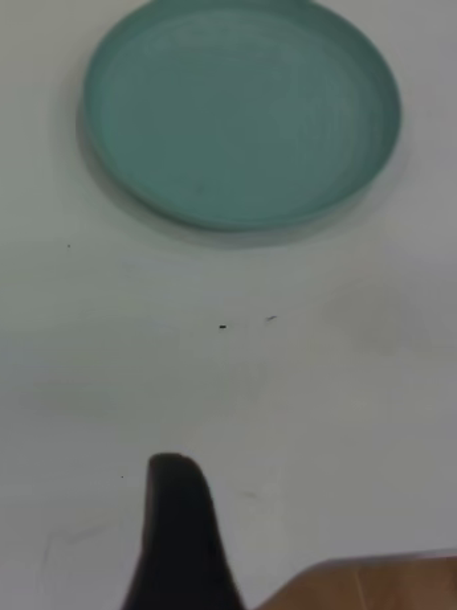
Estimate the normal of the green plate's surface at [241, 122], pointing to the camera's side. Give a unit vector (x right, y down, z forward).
x=0.17, y=-0.43, z=-0.89
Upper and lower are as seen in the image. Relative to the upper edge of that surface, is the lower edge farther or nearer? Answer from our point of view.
Nearer
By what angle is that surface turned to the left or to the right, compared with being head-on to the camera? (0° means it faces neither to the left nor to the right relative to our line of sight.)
12° right
